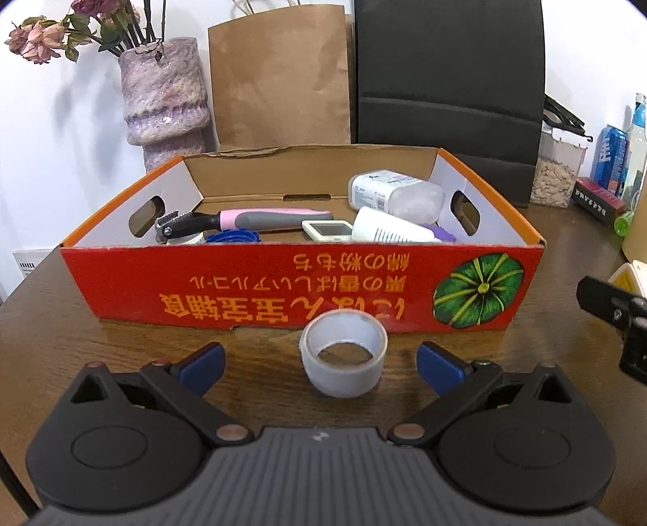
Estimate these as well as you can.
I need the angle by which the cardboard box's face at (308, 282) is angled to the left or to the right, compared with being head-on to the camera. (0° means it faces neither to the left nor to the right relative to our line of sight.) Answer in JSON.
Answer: {"direction": "left", "degrees": 6}
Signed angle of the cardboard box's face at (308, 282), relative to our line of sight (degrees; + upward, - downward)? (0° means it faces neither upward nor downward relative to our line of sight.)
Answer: -41
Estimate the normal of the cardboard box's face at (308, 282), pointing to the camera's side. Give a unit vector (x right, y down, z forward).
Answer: x=-0.04, y=0.61, z=-0.79
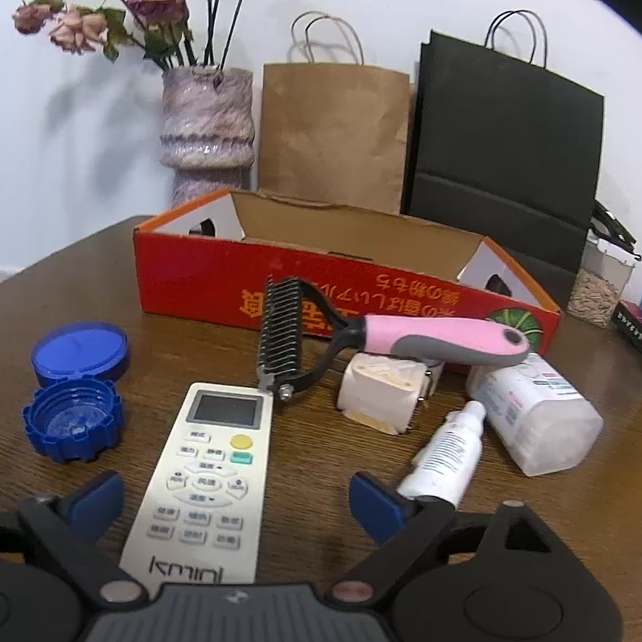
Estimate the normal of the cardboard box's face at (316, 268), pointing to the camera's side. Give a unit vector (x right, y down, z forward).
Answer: x=-0.12, y=0.49, z=-0.86
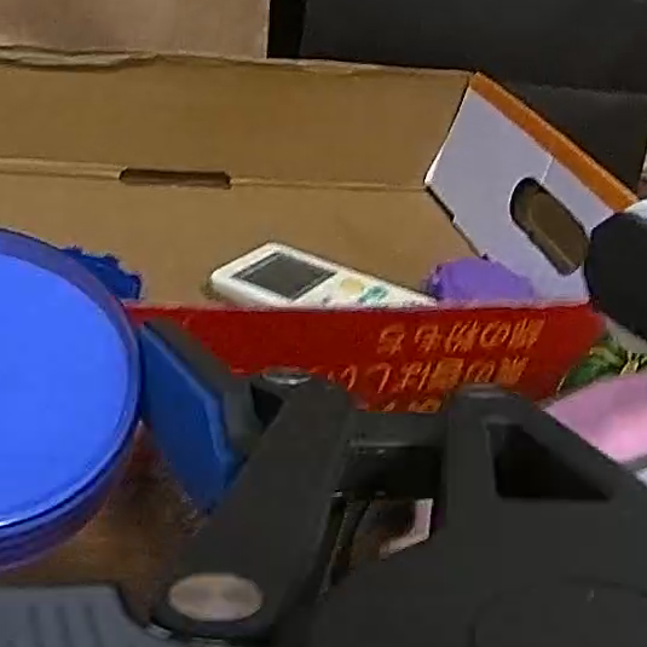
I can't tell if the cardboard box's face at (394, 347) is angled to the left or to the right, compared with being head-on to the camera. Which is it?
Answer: Right.
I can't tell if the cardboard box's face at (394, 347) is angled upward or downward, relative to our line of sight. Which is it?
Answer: Down.
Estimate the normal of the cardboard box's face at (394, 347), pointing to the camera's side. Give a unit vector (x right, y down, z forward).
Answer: x=0.29, y=0.61, z=-0.74
